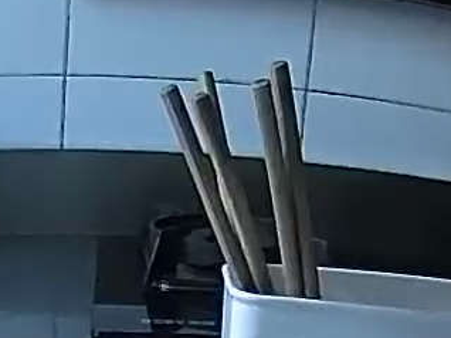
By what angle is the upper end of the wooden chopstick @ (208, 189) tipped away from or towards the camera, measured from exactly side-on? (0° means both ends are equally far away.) 21° towards the camera
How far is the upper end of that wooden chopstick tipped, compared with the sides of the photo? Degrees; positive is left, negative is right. 22
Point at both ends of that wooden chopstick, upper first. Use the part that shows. (166, 86) and (248, 294)
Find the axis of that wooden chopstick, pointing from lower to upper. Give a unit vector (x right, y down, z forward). (-0.32, -0.88, -0.34)
